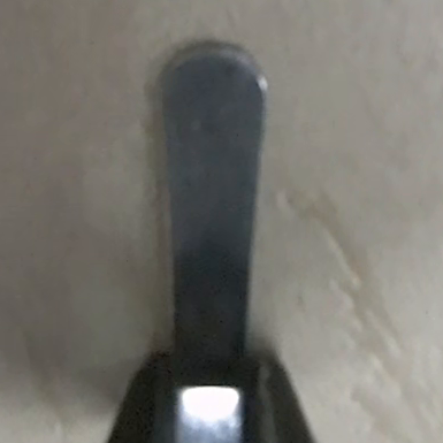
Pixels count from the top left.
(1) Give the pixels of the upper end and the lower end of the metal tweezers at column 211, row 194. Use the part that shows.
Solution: column 207, row 41 and column 215, row 363
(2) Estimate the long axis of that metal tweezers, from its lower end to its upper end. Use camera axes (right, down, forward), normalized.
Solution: x=-0.01, y=-0.70, z=-0.71
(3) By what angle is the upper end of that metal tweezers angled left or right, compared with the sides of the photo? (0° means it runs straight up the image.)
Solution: Left by 1°.
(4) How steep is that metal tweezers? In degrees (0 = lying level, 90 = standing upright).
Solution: 2°.
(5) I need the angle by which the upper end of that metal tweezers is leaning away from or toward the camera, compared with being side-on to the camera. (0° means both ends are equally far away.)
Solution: Toward by 45°.
